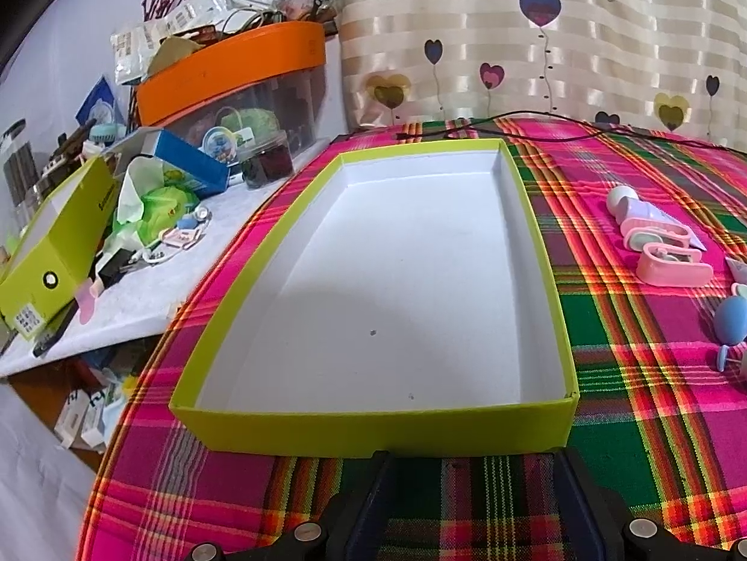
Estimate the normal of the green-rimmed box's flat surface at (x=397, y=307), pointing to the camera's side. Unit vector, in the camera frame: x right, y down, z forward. [-0.22, -0.80, -0.56]
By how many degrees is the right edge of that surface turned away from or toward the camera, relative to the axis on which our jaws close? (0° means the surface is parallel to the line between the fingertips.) 3 degrees toward
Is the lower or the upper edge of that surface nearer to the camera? Lower
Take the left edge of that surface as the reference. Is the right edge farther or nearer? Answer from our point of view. Nearer
